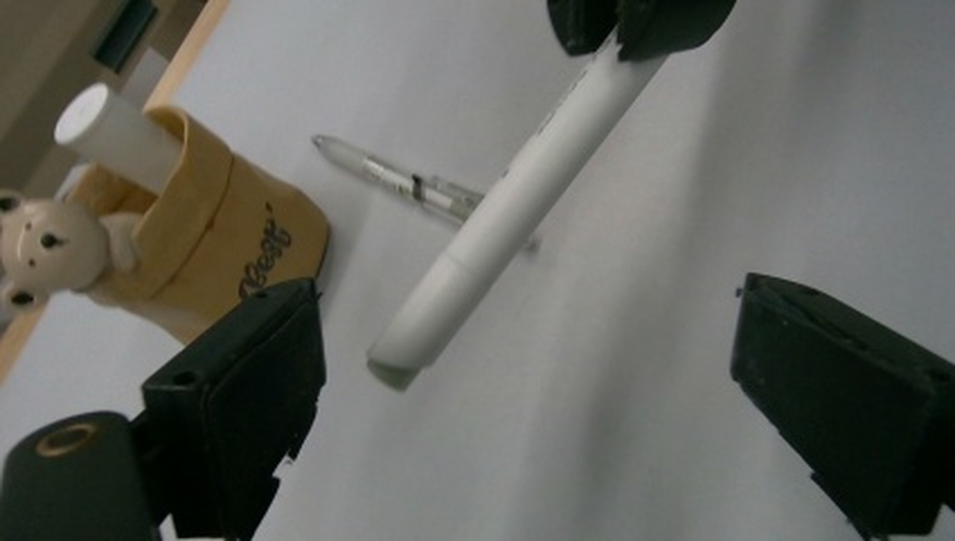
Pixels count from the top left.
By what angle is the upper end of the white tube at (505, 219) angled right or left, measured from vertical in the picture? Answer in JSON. {"direction": "right", "degrees": 38}
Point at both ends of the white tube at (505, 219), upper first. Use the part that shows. (642, 43) and (380, 379)
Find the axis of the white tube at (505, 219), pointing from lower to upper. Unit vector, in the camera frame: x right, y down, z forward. [0.62, -0.79, 0.00]
